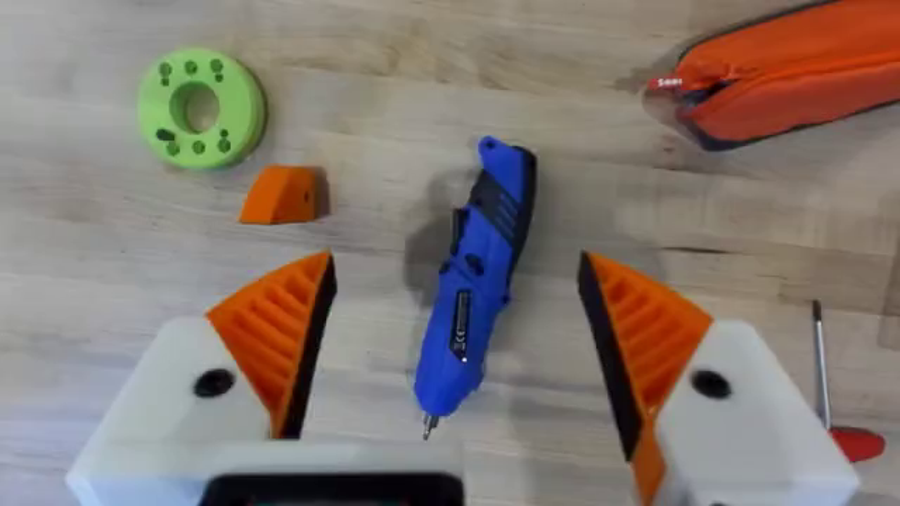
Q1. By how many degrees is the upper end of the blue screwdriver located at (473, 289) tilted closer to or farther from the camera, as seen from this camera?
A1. Closer to the camera by 7 deg

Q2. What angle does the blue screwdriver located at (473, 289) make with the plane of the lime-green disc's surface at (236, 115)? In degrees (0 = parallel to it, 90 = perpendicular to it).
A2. 3 deg

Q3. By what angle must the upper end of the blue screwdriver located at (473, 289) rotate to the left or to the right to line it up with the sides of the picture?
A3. Turn it to the left by 17 deg

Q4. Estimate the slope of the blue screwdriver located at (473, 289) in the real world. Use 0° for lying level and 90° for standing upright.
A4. 3 deg

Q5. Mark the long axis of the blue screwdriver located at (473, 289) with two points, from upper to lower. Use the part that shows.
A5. (518, 144) and (427, 439)

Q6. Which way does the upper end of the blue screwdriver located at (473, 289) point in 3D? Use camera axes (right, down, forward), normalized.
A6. [0.29, -0.96, -0.06]

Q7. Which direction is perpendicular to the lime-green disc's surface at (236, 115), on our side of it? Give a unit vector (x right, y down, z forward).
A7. [-0.05, 0.09, -0.99]

